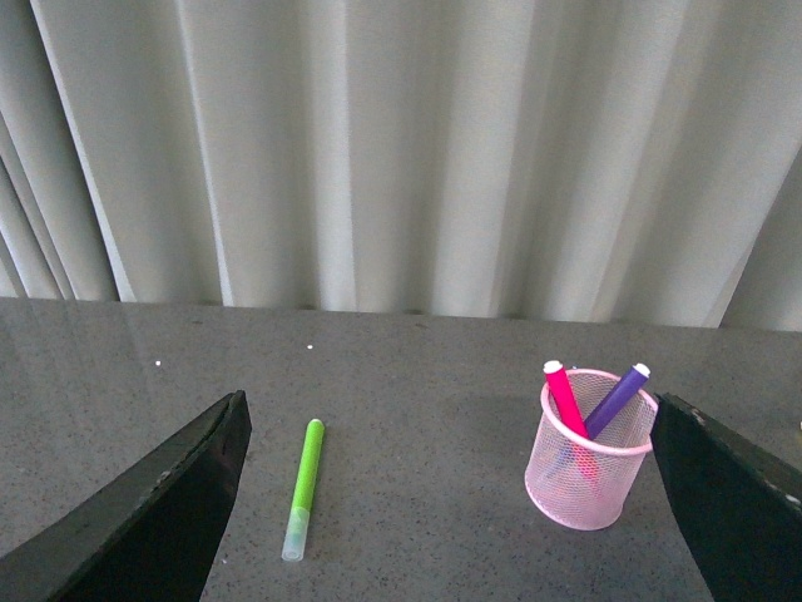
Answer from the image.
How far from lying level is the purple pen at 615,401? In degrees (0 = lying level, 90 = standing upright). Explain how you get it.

Ends: lower 585,434; upper 646,367
Axis, upper to lower (right, down, forward): [-0.27, 0.72, 0.63]
Up: [0.04, -0.87, -0.49]
Result: 72°

